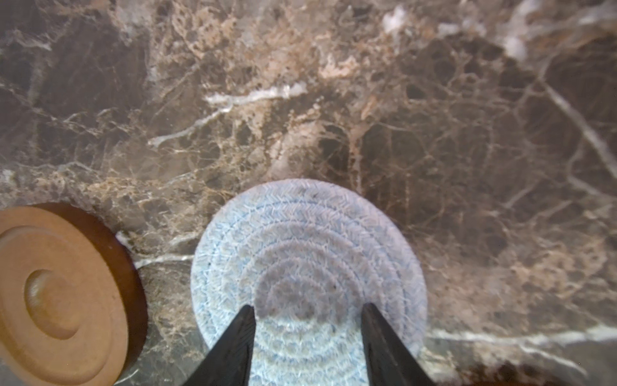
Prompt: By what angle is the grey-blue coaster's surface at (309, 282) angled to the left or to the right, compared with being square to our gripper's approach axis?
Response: 8° left

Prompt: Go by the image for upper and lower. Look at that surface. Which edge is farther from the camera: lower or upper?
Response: lower

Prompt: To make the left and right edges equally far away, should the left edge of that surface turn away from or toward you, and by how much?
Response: turn it 8° toward me

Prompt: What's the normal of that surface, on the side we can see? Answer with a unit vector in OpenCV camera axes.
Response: [-0.12, 0.12, -0.99]

